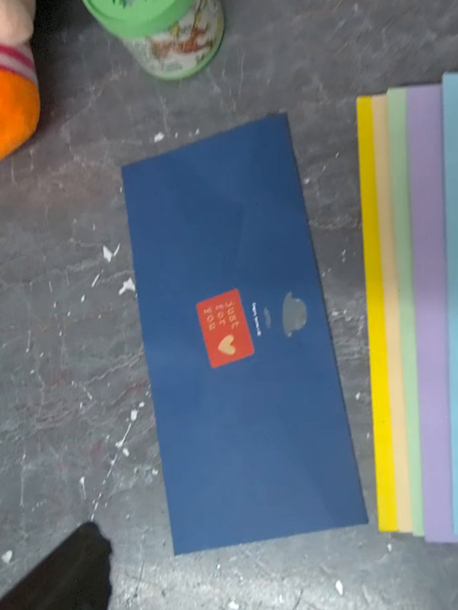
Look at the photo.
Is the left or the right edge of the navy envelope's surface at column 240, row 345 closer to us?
Right
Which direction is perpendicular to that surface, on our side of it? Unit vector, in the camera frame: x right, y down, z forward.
[-0.32, -0.09, -0.94]
